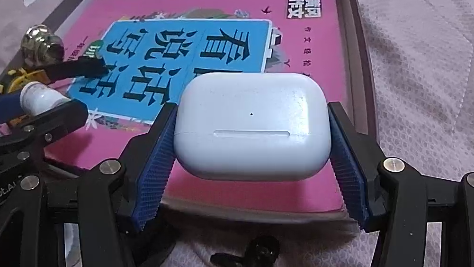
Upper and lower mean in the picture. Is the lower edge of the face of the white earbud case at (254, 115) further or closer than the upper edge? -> closer
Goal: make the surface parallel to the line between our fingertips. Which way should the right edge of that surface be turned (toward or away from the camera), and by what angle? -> turn it 1 degree away from the camera
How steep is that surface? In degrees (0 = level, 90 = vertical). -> 6 degrees
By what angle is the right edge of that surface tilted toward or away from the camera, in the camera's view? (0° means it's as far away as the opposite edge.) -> 1 degree toward
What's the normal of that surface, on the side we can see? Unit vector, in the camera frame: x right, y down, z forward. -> x=-0.07, y=-0.39, z=-0.92
